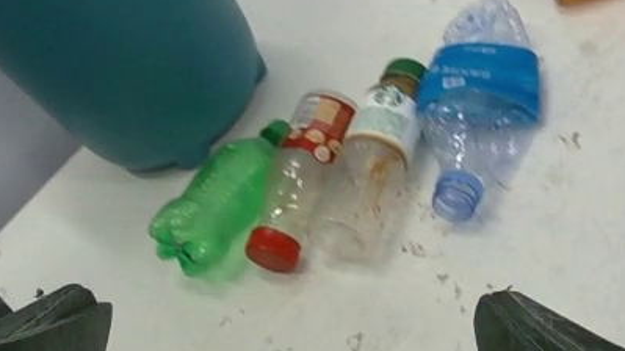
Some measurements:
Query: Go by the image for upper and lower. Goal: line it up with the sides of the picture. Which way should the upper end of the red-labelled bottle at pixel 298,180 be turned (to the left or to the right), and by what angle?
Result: turn it 21 degrees left
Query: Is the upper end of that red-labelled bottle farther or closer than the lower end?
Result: farther
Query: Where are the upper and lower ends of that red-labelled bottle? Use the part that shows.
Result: 332,91 and 265,269
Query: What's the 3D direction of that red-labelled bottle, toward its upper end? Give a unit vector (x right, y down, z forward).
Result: [0.33, -0.87, 0.36]
